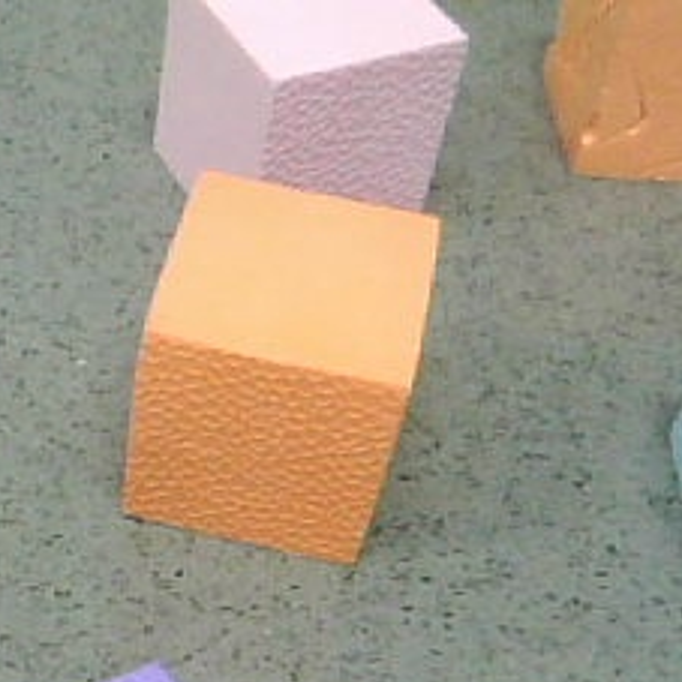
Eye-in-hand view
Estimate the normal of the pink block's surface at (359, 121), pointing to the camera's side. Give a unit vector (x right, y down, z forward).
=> [0.49, 0.62, -0.61]
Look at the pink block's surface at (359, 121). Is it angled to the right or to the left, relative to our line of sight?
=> Right
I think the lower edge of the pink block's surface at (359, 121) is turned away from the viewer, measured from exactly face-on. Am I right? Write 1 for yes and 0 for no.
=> 1
